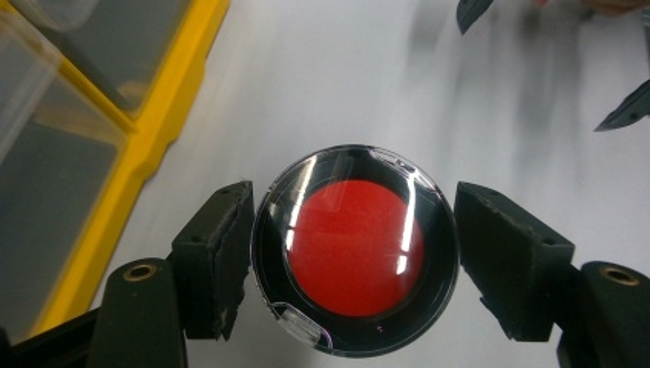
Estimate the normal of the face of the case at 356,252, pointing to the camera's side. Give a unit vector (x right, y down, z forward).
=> x=0.00, y=-0.24, z=-0.97
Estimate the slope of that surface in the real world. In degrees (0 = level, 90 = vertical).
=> 5°
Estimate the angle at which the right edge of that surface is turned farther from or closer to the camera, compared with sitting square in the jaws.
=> 0°
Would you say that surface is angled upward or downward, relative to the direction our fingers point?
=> upward
